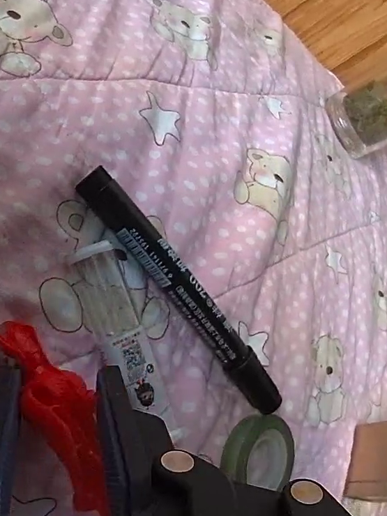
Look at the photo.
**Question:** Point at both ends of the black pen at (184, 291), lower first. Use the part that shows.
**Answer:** (275, 411) and (87, 175)

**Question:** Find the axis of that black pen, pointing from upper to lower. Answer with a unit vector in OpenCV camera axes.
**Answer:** (0.60, 0.75, 0.29)

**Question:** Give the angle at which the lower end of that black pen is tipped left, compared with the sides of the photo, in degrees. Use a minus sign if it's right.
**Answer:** -39

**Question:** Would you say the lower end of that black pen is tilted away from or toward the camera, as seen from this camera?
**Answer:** Away

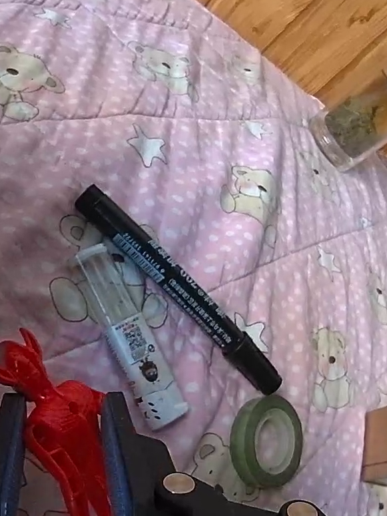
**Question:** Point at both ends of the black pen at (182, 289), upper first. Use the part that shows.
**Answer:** (82, 193) and (276, 390)

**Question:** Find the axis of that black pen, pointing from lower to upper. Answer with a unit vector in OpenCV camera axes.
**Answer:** (-0.69, -0.70, -0.19)

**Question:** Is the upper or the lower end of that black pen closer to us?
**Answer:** Upper

